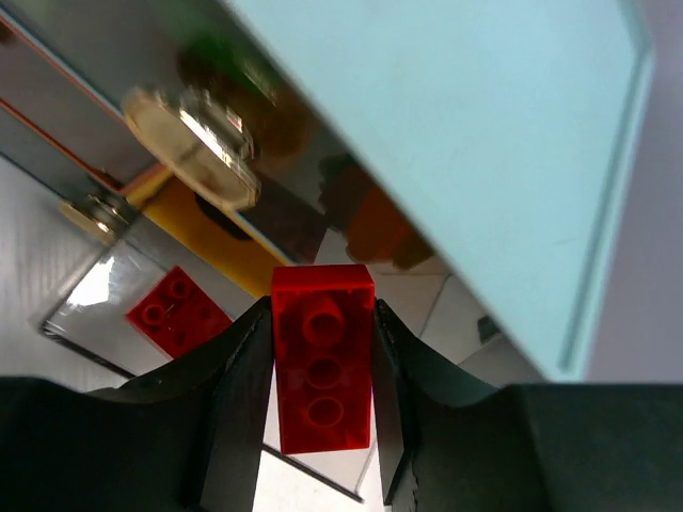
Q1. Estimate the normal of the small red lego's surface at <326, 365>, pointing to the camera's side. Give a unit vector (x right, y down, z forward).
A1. [0.10, 0.29, -0.95]

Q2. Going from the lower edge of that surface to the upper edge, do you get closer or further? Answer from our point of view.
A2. closer

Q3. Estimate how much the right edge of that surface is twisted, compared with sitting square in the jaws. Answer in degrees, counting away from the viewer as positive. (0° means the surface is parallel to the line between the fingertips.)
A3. 6

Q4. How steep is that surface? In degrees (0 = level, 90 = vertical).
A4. 40°

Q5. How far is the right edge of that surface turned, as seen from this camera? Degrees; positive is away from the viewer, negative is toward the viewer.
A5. 4

